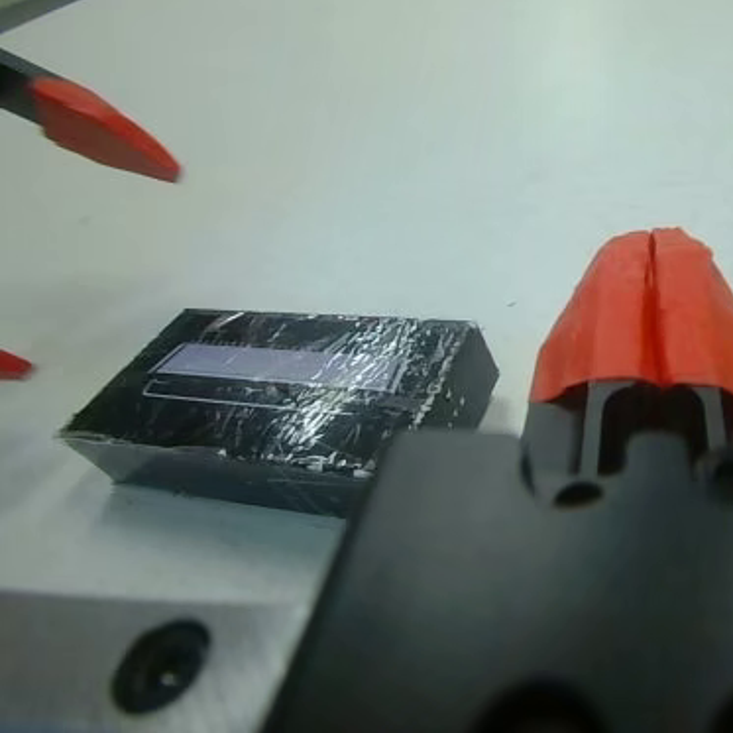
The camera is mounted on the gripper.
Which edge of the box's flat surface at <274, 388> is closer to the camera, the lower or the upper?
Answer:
The lower edge.
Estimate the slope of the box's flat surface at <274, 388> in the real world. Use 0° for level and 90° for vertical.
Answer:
3°.
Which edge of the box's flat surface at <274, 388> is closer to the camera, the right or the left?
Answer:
The right edge.
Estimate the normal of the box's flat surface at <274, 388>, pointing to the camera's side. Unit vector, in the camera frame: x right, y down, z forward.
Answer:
(-0.39, -0.64, -0.66)
